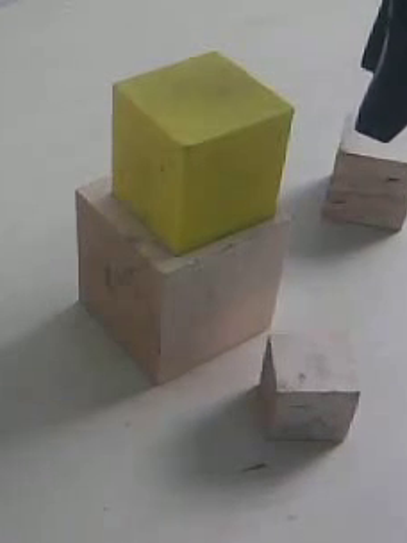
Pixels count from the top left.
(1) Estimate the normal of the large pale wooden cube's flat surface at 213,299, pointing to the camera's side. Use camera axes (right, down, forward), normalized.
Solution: x=0.61, y=0.56, z=-0.56
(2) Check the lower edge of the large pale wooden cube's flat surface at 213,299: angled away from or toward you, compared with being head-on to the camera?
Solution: Away from me.
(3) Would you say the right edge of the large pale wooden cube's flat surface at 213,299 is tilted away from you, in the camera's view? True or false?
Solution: True.
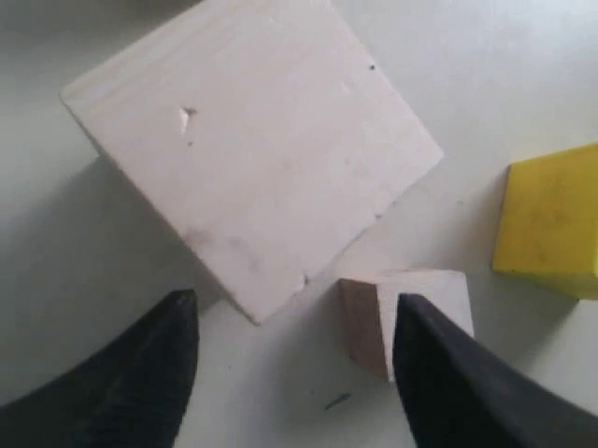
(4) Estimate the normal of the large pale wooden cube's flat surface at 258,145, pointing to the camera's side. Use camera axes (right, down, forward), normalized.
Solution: x=0.30, y=-0.08, z=-0.95
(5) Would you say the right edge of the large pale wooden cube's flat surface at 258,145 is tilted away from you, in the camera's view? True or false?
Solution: True.
